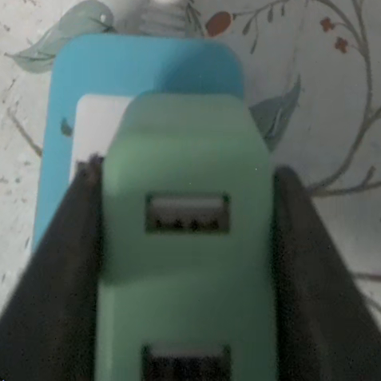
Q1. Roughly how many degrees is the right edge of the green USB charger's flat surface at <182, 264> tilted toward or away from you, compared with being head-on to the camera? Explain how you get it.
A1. Normal (right, down, forward): x=-0.05, y=0.32, z=-0.95
Result: Toward by 4 degrees.

